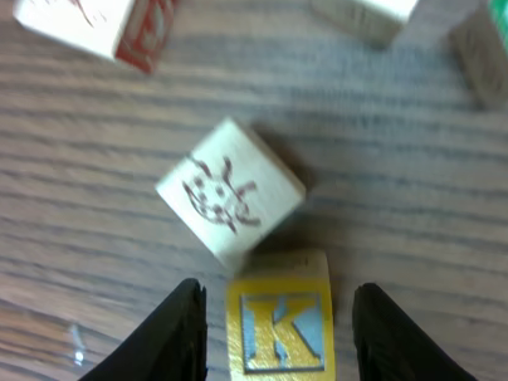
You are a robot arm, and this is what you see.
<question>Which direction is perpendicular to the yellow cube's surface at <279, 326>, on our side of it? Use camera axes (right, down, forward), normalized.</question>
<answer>x=-0.12, y=-0.03, z=-0.99</answer>
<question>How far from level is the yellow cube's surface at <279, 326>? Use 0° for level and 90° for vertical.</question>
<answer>7°.</answer>
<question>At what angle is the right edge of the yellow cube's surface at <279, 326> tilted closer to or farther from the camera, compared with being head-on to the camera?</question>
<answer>4° closer.</answer>
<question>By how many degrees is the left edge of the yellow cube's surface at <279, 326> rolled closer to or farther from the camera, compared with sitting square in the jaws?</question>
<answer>2° farther.</answer>
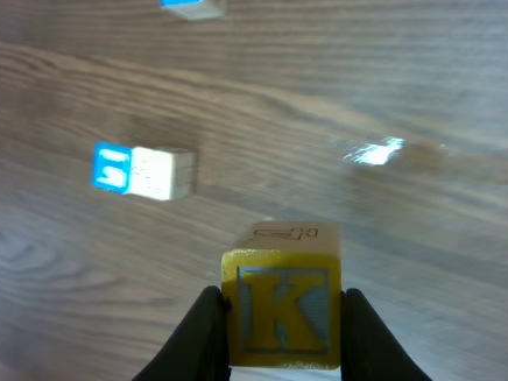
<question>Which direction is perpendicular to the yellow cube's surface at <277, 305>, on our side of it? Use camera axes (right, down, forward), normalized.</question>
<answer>x=-0.17, y=0.06, z=-0.98</answer>
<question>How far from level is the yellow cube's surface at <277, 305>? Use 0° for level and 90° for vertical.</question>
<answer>14°.</answer>
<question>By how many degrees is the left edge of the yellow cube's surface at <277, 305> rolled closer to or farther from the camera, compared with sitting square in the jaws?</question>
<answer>3° farther.</answer>
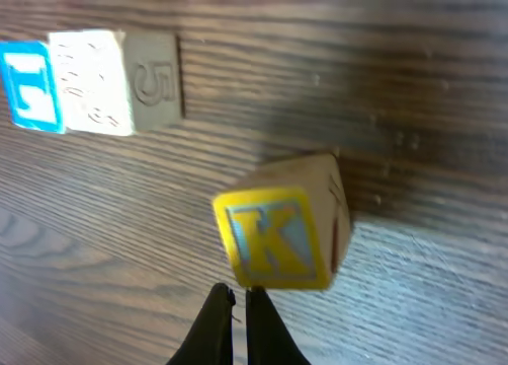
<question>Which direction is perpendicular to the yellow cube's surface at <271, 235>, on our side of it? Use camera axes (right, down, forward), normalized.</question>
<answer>x=-0.37, y=0.30, z=-0.88</answer>
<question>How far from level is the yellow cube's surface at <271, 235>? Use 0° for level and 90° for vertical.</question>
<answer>5°.</answer>
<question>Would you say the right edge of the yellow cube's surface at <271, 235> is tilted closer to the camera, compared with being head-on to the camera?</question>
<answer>Yes.</answer>
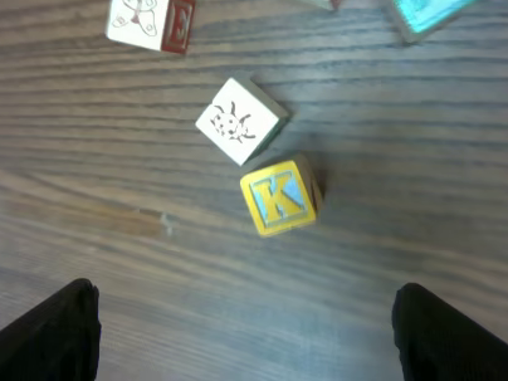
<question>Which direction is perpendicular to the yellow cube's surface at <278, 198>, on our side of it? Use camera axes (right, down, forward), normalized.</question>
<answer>x=-0.29, y=0.27, z=-0.92</answer>
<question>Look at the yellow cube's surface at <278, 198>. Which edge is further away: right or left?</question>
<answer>Left.</answer>
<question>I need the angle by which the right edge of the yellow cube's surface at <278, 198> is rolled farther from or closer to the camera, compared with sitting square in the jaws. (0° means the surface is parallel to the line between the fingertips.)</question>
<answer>16° closer.</answer>
